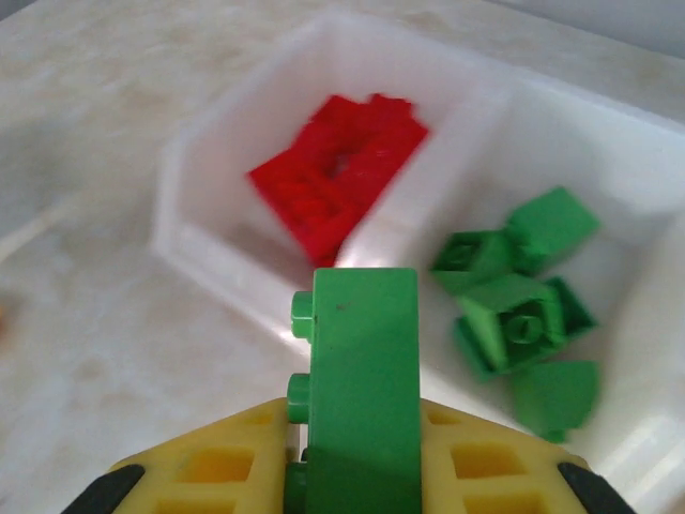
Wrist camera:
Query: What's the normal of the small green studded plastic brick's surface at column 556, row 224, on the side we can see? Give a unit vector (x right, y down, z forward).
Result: (-0.04, -0.47, -0.88)
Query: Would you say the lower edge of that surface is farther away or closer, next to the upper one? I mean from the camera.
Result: closer
